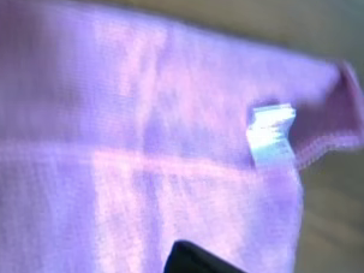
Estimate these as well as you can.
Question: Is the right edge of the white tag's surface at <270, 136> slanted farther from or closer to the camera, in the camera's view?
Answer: farther from the camera

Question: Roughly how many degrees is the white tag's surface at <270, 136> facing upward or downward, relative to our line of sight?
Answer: downward by 8°

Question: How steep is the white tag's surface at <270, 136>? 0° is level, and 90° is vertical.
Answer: 2°

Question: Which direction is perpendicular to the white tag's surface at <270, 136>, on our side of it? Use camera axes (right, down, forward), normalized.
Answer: x=0.78, y=0.07, z=-0.62

